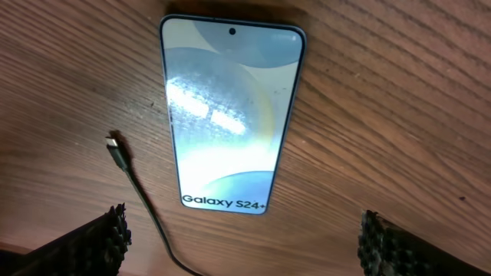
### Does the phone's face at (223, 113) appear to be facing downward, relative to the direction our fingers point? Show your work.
Normal (right, down, forward): x=-0.06, y=0.62, z=-0.78
Fingers: x=0.01, y=-0.44, z=0.90
Result: Yep.

